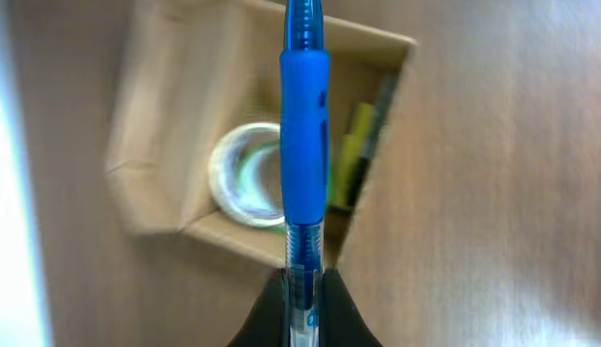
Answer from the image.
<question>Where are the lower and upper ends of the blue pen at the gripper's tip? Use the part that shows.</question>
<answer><305, 346> and <303, 0></answer>
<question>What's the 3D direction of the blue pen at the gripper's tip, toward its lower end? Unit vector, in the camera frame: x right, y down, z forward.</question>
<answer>[0.01, 0.93, 0.36]</answer>
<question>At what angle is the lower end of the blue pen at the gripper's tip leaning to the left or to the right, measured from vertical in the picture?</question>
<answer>0 deg</answer>
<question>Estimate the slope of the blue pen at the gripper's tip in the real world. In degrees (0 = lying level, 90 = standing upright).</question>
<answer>14 deg</answer>
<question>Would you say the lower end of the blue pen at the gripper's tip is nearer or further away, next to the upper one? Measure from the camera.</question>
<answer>Further away</answer>
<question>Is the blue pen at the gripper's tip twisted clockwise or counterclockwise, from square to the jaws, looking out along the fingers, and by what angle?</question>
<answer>1 deg CCW</answer>
